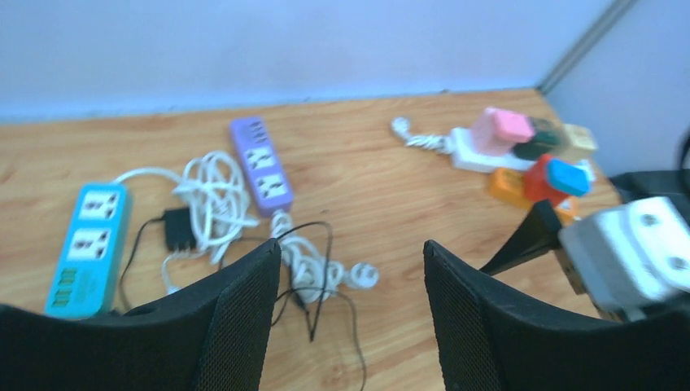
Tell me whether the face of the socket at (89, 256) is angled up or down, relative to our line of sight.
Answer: Up.
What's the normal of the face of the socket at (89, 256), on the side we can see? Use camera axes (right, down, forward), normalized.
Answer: (0.21, -0.53, -0.82)
